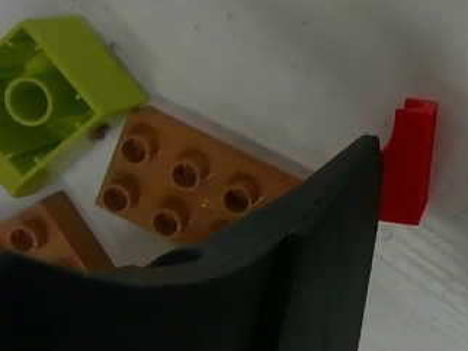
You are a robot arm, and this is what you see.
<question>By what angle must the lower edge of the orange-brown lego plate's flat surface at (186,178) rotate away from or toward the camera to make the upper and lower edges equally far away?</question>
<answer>Turn it 19° toward the camera.</answer>
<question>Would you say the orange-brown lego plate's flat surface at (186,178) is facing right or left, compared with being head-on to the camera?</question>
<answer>Left.</answer>
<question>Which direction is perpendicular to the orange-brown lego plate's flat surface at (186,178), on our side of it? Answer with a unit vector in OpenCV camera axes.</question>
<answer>x=-0.42, y=0.28, z=-0.86</answer>
